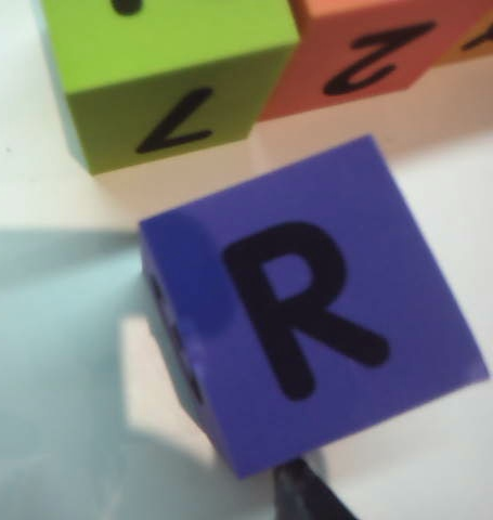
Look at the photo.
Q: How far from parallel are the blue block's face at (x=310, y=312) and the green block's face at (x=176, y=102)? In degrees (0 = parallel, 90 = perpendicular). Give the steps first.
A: Normal (right, down, forward): (0.21, -0.18, -0.96)
Other normal: (0.28, 0.96, -0.09)
Result: 89°
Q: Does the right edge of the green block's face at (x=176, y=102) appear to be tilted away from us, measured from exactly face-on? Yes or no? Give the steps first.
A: Normal (right, down, forward): (0.28, 0.96, -0.09)
Result: yes
